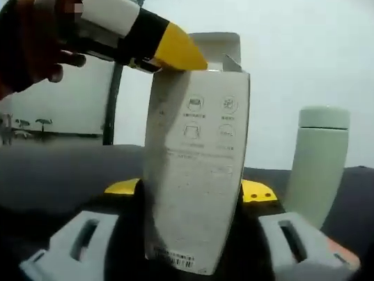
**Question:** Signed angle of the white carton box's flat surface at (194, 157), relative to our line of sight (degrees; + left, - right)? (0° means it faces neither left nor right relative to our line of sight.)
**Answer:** 12

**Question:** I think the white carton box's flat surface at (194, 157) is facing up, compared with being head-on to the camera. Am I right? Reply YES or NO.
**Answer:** NO

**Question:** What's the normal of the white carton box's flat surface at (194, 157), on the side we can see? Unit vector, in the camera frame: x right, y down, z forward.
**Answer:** (-0.26, 0.08, -0.96)

